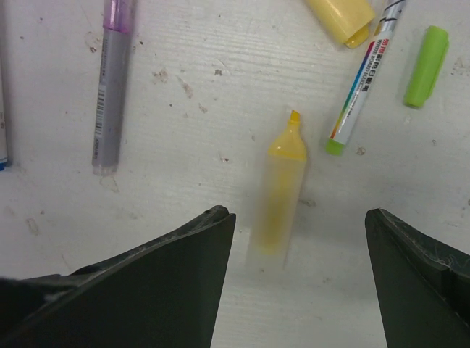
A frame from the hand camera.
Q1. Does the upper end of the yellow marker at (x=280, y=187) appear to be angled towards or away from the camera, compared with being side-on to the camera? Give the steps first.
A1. Ends: upper (x=295, y=111); lower (x=266, y=265)
Axis, lower to upper (right, down, forward): x=0.13, y=-0.95, z=-0.30
Result: Towards the camera.

